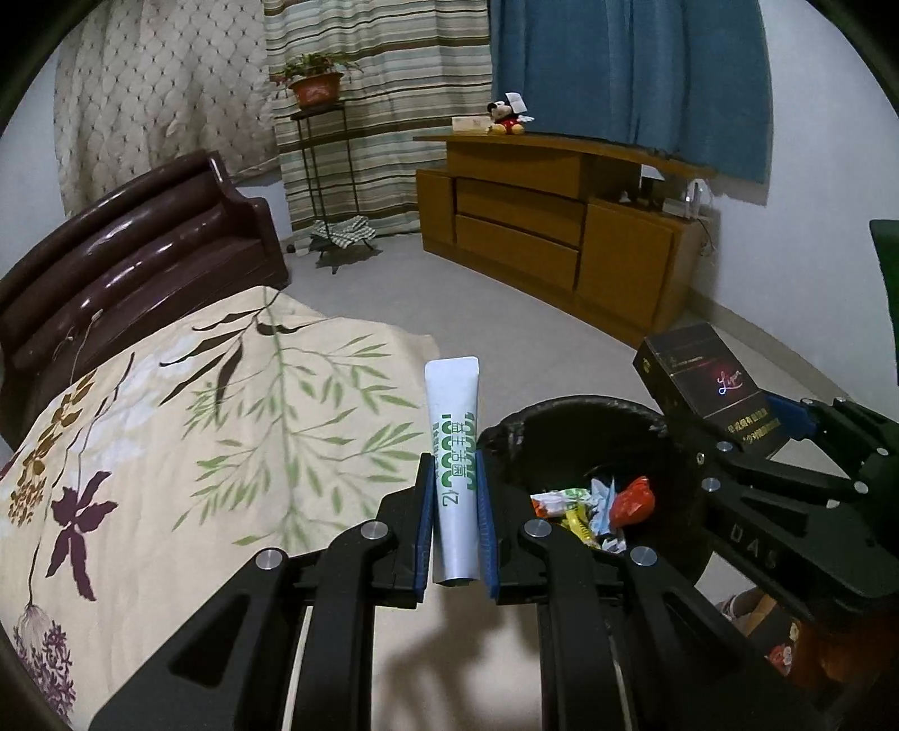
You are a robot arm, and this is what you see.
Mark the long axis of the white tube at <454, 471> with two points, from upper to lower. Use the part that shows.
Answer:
<450, 357> and <459, 584>
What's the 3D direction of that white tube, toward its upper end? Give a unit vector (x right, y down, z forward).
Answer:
x=-0.03, y=-0.79, z=0.61
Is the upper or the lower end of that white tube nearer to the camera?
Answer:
lower
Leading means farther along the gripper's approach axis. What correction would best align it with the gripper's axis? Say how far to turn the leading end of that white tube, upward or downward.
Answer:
turn it down by 39°
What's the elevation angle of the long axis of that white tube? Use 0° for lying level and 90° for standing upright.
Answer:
11°
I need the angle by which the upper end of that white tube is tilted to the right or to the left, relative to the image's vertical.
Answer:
left by 2°
